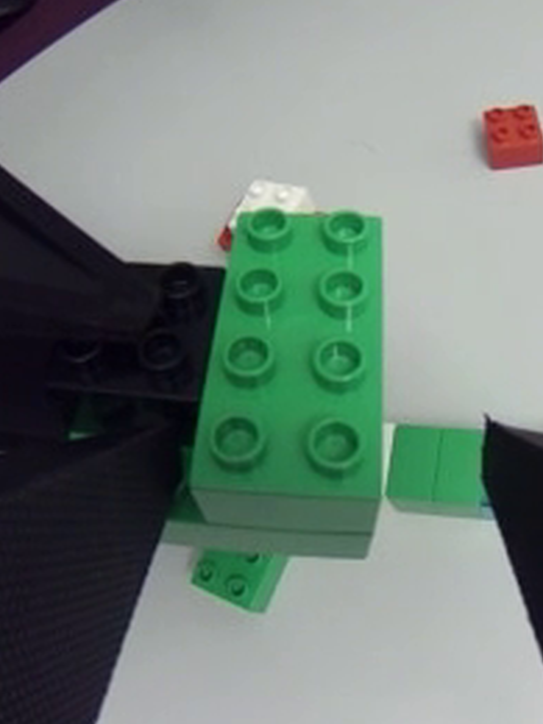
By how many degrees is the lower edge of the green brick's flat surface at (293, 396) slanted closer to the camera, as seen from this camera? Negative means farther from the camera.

24

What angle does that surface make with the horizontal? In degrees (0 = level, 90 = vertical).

12 degrees.

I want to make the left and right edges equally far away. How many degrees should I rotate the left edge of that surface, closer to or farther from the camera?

Turn it 6 degrees closer to the camera.

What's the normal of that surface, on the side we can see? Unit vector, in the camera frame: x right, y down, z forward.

[-0.13, -0.46, -0.88]

